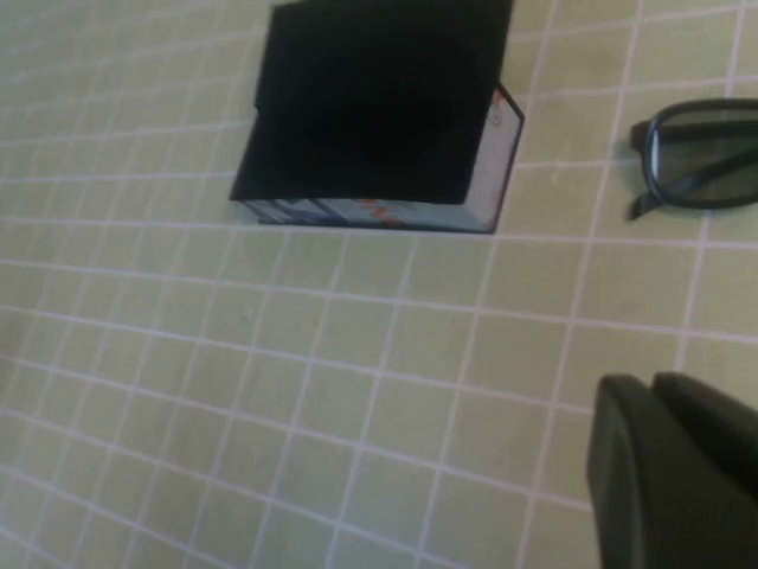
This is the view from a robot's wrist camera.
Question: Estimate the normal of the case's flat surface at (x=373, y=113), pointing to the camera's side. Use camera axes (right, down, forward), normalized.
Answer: (-0.49, -0.26, -0.83)

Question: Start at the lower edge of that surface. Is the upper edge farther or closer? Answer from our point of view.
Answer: farther

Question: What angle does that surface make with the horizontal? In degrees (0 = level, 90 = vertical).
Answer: 5 degrees

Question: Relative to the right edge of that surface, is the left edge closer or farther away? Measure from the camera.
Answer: farther away

